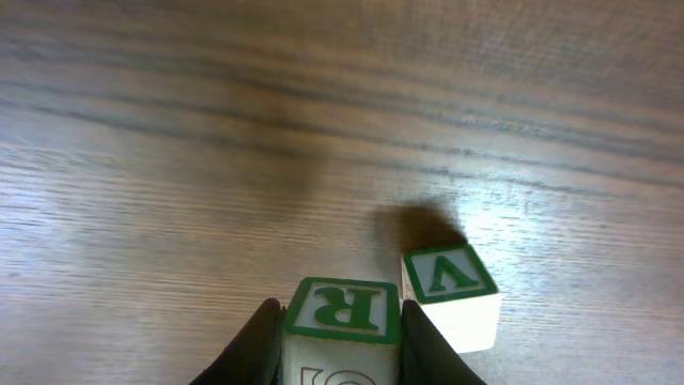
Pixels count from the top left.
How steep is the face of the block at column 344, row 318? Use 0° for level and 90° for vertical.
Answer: 82 deg
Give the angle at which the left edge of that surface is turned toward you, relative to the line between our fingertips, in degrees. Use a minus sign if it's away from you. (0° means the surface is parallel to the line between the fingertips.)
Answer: -1
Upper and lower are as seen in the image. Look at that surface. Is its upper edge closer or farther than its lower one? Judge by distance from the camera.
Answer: farther
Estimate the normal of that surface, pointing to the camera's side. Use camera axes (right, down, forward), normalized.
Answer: x=-0.01, y=-0.94, z=-0.35
